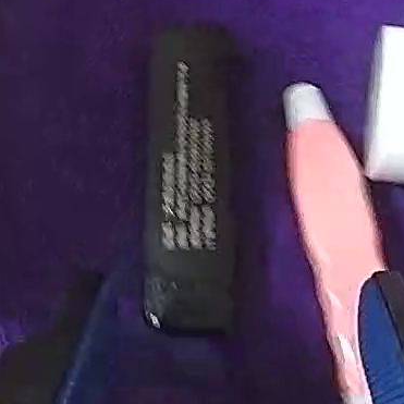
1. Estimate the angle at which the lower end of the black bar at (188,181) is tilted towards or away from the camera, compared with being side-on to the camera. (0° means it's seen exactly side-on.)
towards by 23°
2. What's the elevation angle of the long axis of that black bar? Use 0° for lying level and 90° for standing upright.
1°
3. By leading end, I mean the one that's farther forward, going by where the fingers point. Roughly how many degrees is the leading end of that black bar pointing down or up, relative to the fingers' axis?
up by 48°
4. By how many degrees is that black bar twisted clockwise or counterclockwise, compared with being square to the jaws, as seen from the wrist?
counterclockwise by 4°
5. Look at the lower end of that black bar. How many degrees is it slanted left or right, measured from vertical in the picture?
right by 1°
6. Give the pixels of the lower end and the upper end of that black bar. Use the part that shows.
(191,336) and (186,26)
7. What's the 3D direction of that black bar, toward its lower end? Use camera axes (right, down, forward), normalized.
(0.02, 0.94, -0.34)
